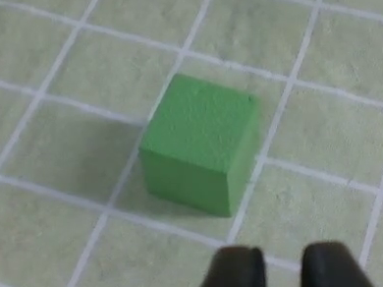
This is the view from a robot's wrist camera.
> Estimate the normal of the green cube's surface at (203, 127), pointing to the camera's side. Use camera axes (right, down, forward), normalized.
[-0.03, -0.53, -0.85]
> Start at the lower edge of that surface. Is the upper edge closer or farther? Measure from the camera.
Farther.
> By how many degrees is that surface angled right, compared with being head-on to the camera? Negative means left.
-2
